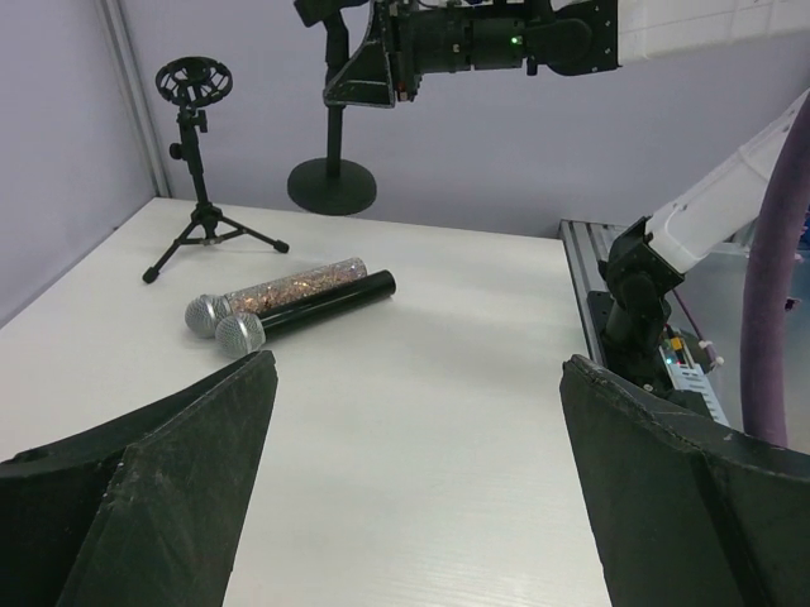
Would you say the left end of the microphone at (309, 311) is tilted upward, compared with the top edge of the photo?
No.
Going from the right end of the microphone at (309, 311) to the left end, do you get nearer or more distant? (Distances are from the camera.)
Nearer.
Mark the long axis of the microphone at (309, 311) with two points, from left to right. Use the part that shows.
(218, 343) and (394, 280)
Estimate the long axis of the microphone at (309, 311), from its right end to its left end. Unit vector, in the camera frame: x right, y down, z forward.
[-0.77, 0.30, -0.55]
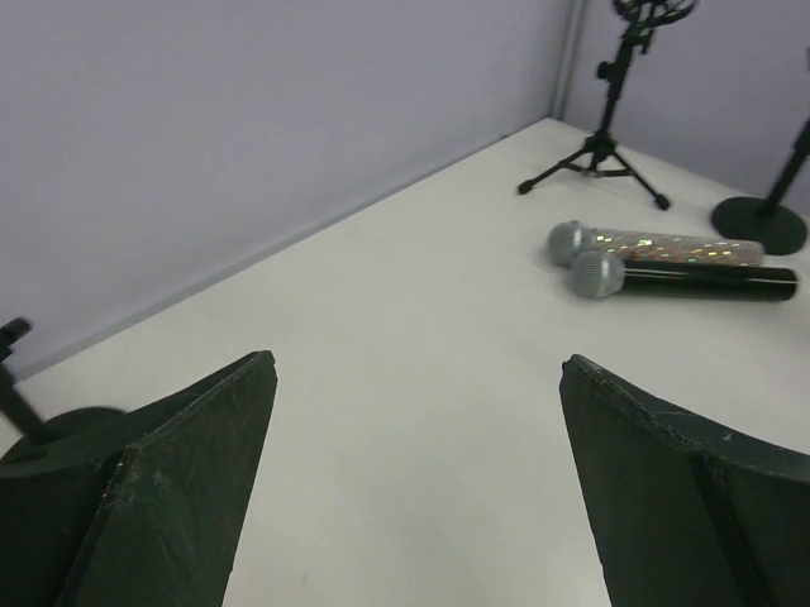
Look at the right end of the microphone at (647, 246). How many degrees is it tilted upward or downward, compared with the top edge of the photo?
6° downward.
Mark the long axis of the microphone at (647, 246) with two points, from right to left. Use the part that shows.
(764, 257) and (547, 236)
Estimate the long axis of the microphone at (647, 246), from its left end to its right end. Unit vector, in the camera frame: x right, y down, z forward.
[0.99, 0.10, -0.04]
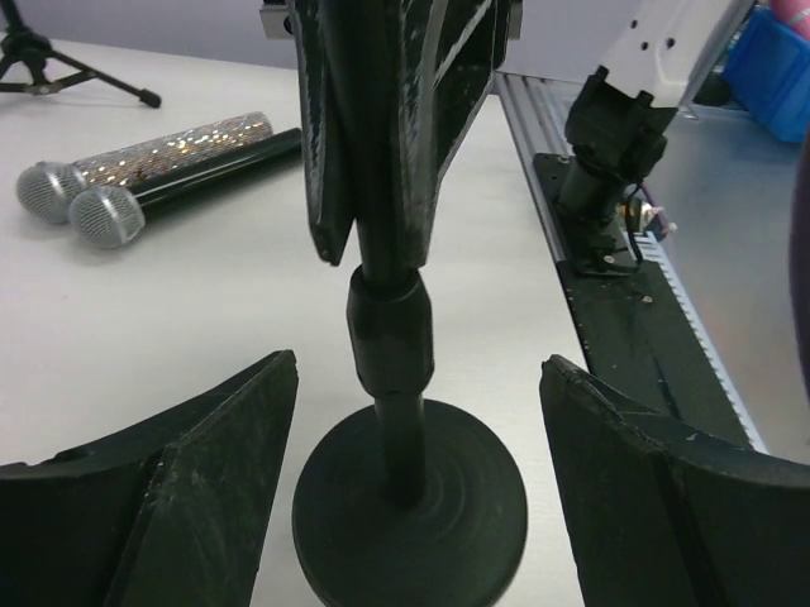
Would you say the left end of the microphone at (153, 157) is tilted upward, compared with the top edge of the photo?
No.
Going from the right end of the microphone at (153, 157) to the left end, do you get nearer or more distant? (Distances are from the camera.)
Nearer.
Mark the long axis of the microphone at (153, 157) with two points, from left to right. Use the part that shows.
(16, 196) and (269, 123)
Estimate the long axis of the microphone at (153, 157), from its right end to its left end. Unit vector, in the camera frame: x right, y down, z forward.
[-0.69, 0.45, -0.56]
